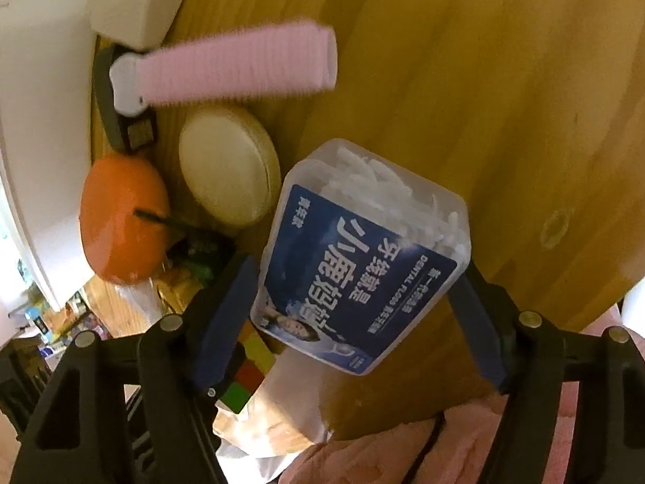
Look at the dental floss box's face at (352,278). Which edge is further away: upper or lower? lower
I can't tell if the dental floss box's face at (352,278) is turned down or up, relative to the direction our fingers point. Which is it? down
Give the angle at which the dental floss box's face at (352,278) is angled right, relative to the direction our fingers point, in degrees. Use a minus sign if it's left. -15
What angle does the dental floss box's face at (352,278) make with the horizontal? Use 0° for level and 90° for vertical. 6°
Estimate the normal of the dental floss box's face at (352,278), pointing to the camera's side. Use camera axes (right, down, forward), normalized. (-0.32, 0.59, -0.74)
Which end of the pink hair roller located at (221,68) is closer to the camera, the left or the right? right
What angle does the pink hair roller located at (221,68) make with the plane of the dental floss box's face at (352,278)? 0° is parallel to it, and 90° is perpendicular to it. 1°
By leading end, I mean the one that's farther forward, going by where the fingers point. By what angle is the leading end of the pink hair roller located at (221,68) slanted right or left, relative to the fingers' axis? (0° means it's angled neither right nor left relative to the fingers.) 73° left
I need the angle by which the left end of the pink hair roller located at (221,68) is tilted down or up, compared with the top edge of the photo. 8° down
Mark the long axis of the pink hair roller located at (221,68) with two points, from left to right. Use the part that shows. (109,89) and (337,57)
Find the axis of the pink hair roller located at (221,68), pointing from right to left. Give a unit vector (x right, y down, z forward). (-0.93, -0.12, 0.34)
